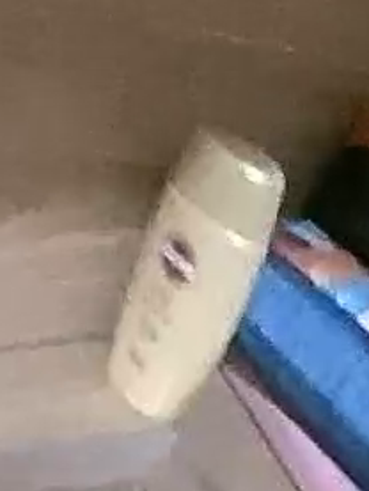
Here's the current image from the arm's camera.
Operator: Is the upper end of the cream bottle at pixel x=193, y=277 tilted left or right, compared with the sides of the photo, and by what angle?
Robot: right by 20 degrees
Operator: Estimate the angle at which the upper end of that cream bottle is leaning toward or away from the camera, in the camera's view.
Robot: toward the camera by 24 degrees
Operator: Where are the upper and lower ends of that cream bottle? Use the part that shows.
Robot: x=241, y=138 and x=139, y=414
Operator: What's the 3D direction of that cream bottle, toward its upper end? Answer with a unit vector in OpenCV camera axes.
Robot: x=0.34, y=-0.86, z=-0.37
